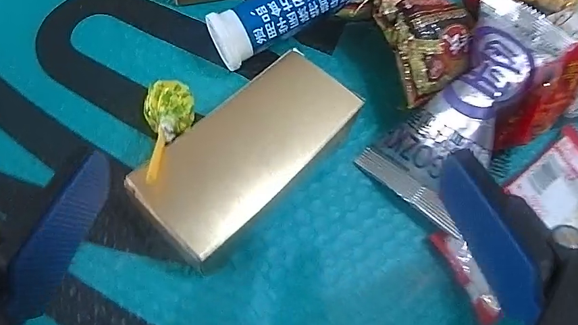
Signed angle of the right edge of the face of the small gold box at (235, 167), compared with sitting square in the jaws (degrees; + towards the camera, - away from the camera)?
-3

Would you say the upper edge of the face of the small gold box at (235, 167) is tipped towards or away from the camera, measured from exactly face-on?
away

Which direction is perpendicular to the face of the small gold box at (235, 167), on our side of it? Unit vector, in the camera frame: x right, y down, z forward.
(0.10, -0.39, -0.92)

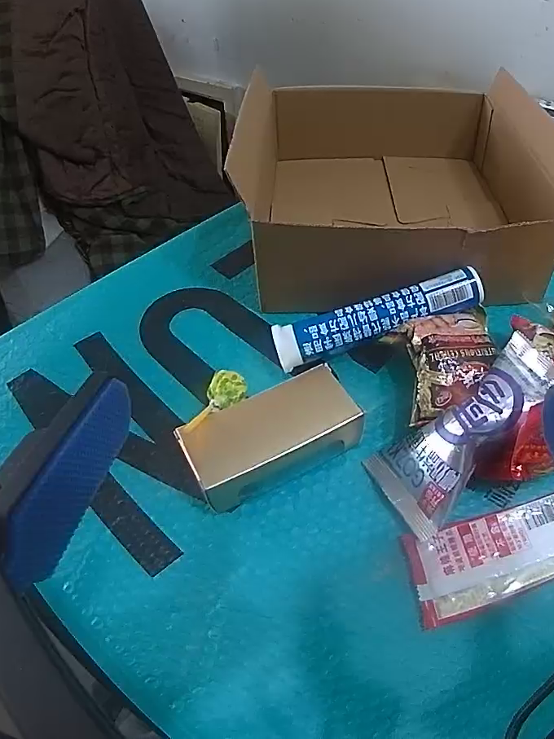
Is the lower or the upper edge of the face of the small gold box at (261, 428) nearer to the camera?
lower

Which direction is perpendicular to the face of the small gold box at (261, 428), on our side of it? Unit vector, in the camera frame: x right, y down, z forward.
(-0.04, -0.57, -0.82)

